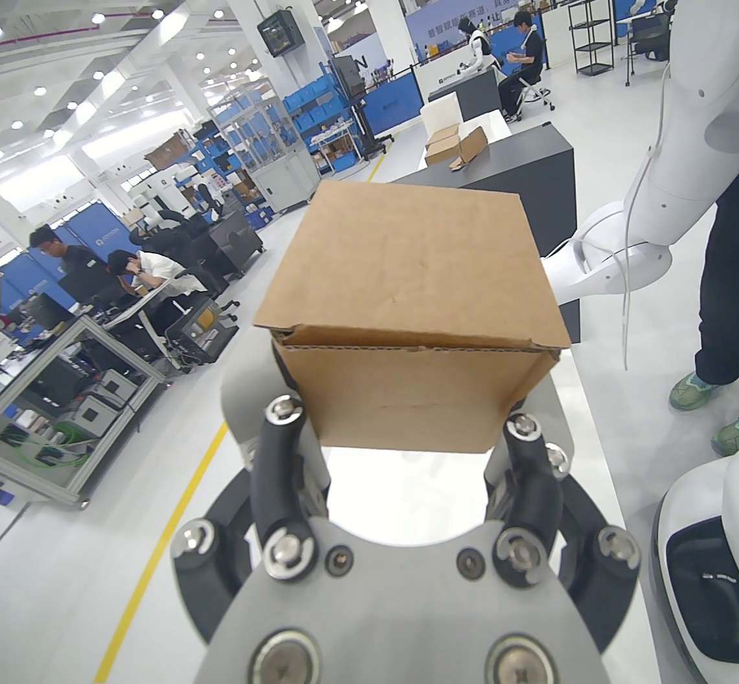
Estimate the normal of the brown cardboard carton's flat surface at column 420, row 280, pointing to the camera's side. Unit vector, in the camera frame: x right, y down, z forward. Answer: (-0.04, -0.61, -0.79)
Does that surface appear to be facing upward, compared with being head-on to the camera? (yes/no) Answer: Yes.
